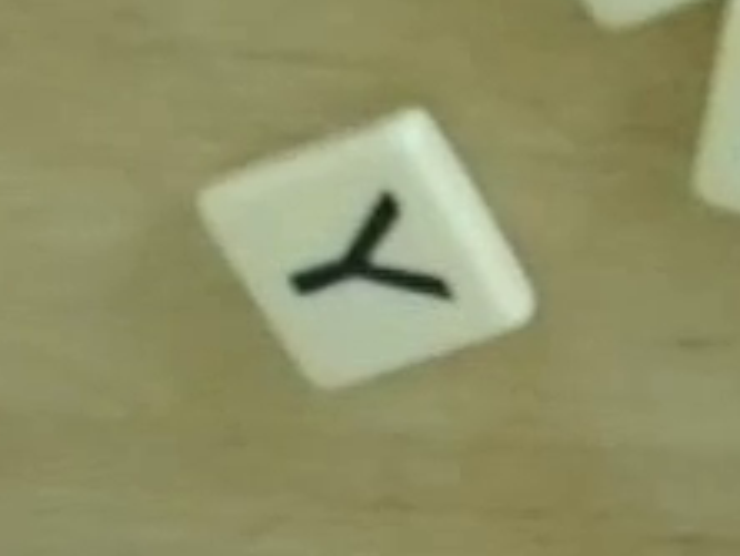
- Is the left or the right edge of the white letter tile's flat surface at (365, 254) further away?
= Left.
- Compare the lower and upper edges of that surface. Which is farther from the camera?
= Lower.
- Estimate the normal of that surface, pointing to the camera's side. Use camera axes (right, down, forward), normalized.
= (-0.31, 0.48, -0.82)
